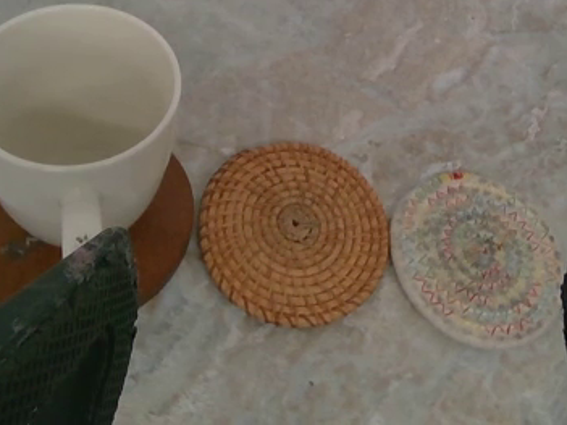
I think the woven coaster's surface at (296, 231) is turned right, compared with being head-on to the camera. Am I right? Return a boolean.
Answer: true
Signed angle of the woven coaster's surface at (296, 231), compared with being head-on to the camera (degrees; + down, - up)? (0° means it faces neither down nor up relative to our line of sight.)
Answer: -25
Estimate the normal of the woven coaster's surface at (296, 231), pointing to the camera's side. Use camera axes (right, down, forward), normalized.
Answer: [0.19, -0.44, -0.88]
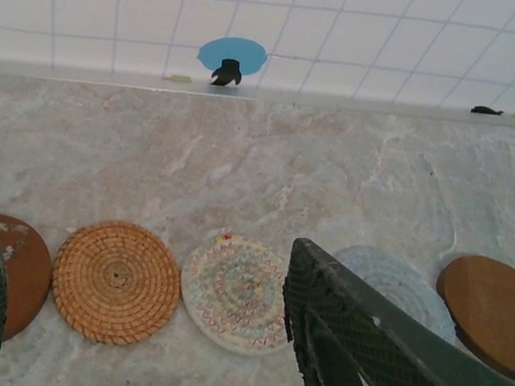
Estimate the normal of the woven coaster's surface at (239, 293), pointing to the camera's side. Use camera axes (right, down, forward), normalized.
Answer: [0.29, -0.60, -0.74]
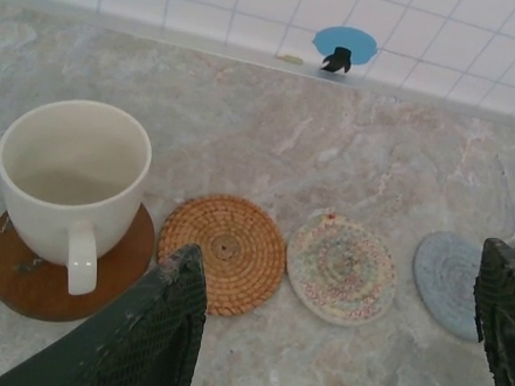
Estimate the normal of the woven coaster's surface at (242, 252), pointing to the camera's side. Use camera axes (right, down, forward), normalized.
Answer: [0.27, -0.54, -0.80]
